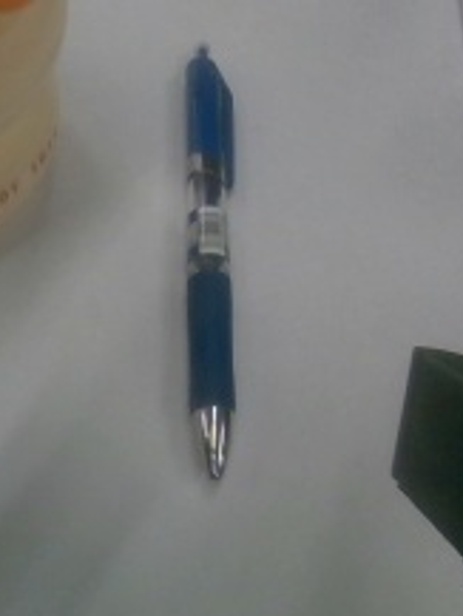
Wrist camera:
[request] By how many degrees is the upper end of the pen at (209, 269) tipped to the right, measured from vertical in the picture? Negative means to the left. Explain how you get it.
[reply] Ends: upper (206, 46); lower (211, 478)
Result: -1
